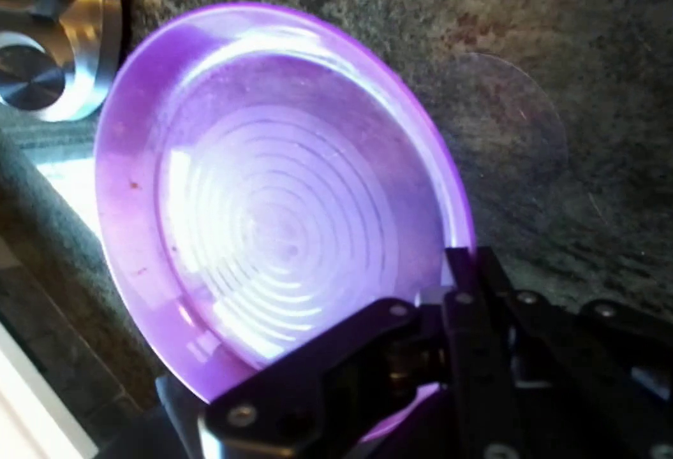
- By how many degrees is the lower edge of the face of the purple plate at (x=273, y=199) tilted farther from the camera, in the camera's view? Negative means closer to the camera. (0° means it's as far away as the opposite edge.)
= 18
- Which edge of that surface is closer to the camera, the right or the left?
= The right edge
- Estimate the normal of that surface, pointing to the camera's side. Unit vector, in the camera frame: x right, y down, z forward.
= (-0.47, 0.30, -0.83)
